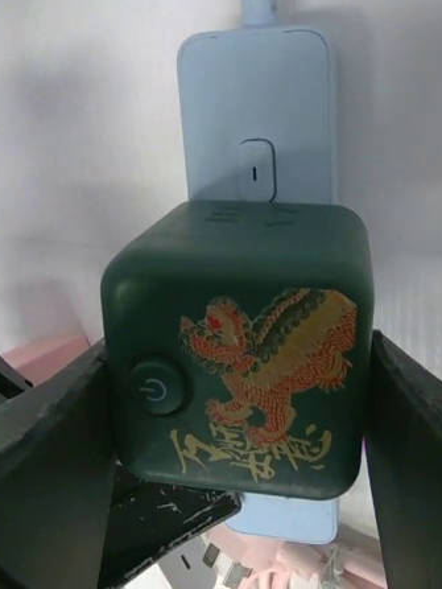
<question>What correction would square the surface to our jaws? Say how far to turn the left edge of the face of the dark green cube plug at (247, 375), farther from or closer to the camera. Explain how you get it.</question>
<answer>Normal (right, down, forward): (-0.22, 0.34, -0.91)
Line between the fingertips: (1.00, 0.00, -0.05)
Result: turn it 10° closer to the camera</answer>
